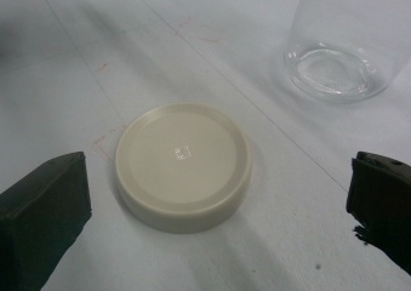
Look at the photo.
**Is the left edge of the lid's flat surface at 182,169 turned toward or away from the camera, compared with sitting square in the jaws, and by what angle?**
away by 1 degree

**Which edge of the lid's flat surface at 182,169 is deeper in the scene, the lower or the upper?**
upper

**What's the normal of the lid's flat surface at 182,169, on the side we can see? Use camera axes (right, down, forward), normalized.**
[0.04, -0.58, -0.81]

